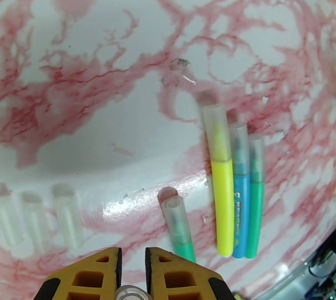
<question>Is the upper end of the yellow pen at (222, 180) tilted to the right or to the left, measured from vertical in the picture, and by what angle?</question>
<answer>5 deg to the left</answer>
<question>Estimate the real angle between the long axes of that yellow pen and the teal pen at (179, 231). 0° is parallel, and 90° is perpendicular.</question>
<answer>4 deg</answer>
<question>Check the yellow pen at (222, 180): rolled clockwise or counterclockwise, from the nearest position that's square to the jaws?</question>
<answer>counterclockwise</answer>
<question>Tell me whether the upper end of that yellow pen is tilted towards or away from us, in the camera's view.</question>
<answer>towards us</answer>
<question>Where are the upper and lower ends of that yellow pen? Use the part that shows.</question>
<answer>(211, 104) and (224, 256)</answer>
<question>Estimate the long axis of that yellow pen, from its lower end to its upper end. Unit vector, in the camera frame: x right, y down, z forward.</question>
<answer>[-0.21, -0.92, -0.32]</answer>
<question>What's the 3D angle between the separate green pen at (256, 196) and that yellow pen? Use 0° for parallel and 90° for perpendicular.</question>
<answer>1 deg</answer>
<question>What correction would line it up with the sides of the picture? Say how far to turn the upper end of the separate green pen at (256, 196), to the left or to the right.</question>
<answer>turn it 2 deg to the left</answer>
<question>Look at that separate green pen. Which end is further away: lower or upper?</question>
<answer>the lower end</answer>
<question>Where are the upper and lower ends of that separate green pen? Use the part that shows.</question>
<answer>(254, 134) and (250, 258)</answer>
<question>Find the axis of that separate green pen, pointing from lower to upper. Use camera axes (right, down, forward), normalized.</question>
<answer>[-0.21, -0.93, -0.31]</answer>
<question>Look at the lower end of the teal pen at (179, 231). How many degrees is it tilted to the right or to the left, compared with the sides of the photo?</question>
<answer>14 deg to the right</answer>
